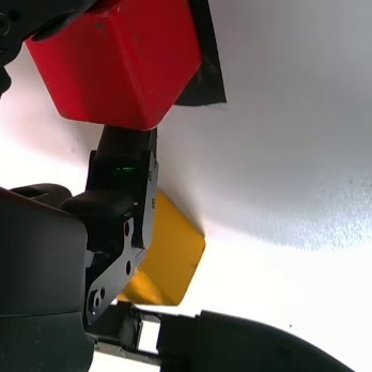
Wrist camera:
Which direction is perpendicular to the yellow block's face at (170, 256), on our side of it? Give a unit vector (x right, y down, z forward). x=0.67, y=-0.30, z=-0.68
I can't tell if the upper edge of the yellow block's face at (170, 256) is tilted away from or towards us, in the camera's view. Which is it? Away from us.
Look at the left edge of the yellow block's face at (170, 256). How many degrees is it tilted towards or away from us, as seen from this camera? Towards us by 42°.
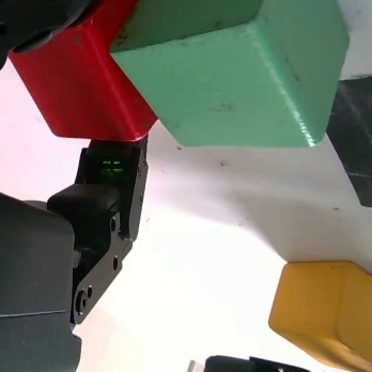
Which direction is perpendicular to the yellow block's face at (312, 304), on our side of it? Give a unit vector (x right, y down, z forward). x=-0.79, y=-0.45, z=-0.41
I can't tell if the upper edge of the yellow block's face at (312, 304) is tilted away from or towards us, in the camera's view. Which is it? Away from us.
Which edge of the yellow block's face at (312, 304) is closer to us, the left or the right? The right edge.
